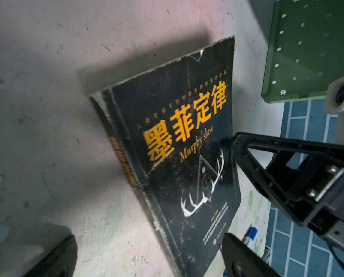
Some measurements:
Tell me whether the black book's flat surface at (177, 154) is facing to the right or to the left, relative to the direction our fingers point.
right
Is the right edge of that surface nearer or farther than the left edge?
farther
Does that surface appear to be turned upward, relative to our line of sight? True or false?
false
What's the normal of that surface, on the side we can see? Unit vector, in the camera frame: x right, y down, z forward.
x=0.75, y=0.10, z=-0.65
